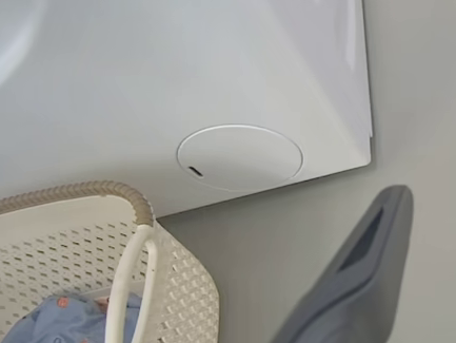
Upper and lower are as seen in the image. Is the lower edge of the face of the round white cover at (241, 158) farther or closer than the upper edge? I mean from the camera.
farther
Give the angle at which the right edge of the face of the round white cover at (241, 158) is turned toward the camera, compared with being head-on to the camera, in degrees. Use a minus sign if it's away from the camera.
5
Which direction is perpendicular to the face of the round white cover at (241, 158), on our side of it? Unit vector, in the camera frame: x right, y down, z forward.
[-0.05, 0.84, -0.54]
